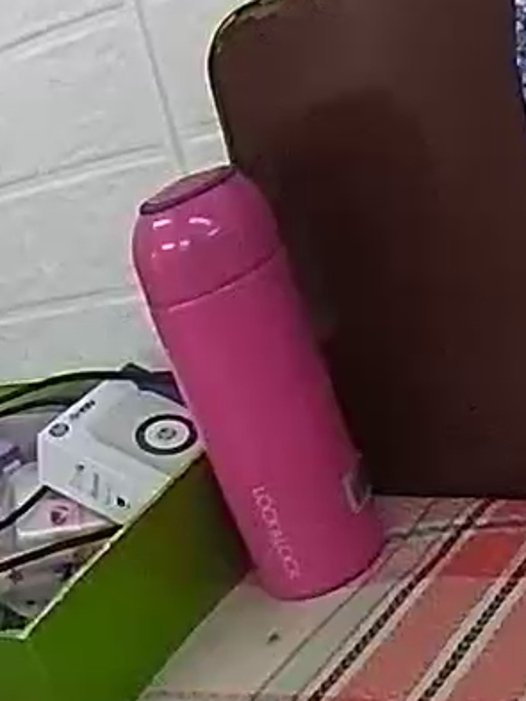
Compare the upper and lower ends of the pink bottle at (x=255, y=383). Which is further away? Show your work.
Ends: lower (x=337, y=587); upper (x=182, y=179)
Axis, upper to lower (right, down, forward): [0.37, 0.89, 0.27]
Result: lower

